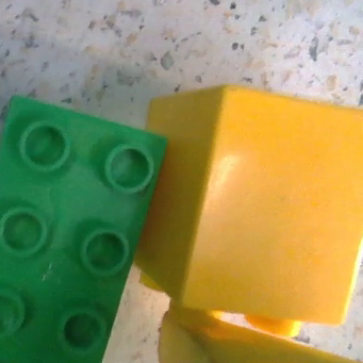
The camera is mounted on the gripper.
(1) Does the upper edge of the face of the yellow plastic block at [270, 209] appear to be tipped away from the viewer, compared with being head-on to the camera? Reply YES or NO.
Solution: NO
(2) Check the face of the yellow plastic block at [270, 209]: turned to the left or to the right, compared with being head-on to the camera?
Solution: to the right
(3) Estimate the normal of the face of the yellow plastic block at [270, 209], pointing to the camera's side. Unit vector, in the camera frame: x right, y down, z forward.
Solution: x=0.39, y=0.09, z=-0.92
